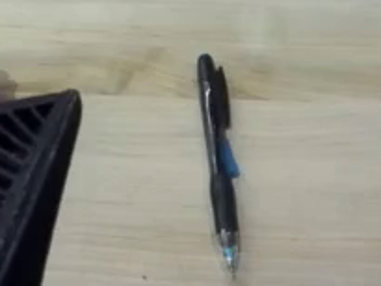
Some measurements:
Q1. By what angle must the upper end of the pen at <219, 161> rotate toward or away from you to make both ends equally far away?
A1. Turn it toward me by 40°.

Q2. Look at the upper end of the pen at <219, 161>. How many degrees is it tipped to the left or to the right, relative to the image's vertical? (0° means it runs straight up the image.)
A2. Left by 6°.

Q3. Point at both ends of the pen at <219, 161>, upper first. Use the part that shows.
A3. <208, 53> and <231, 274>

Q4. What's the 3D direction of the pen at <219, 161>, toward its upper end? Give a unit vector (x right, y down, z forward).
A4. x=-0.05, y=-0.75, z=0.66

